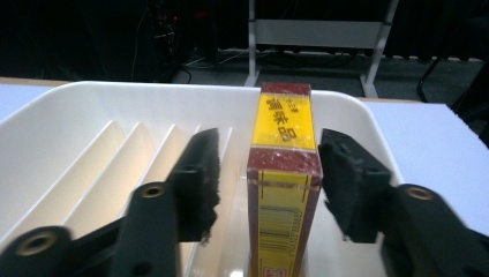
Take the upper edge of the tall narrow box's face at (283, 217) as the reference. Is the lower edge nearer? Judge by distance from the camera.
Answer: Nope.
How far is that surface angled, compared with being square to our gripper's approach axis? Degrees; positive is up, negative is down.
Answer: -20
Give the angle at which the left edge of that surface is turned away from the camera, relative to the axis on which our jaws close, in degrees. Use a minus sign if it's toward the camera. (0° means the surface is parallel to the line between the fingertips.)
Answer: 7
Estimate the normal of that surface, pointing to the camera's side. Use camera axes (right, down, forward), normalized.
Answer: (-0.12, 0.61, -0.78)
